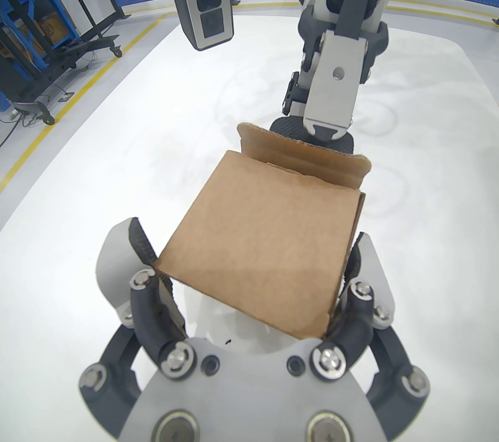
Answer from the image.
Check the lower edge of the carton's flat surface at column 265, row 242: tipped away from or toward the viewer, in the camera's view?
Toward

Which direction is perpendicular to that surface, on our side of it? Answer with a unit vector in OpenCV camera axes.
[-0.04, -0.46, -0.89]

